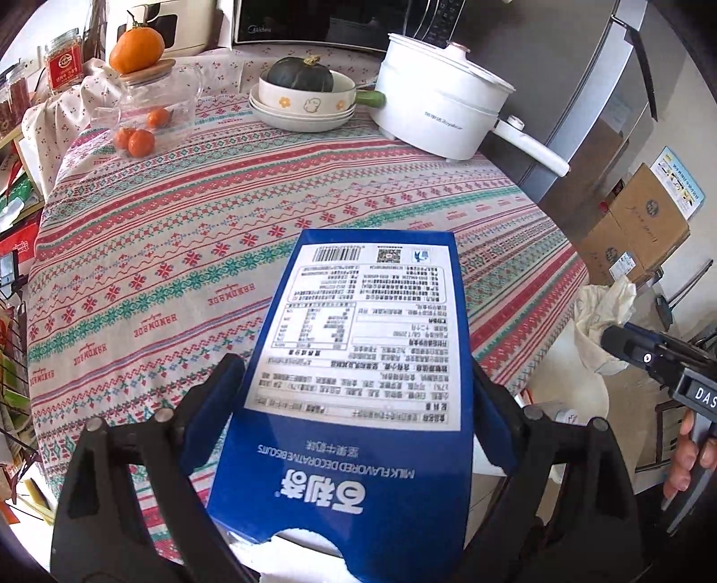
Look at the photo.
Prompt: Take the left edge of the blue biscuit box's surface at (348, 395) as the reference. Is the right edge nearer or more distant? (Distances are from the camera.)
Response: nearer

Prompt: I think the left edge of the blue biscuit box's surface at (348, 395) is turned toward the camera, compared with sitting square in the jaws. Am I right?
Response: no

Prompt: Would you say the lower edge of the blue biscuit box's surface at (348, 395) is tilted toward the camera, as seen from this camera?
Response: yes

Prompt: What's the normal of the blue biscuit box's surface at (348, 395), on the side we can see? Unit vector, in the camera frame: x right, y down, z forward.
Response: x=-0.12, y=-0.63, z=-0.77

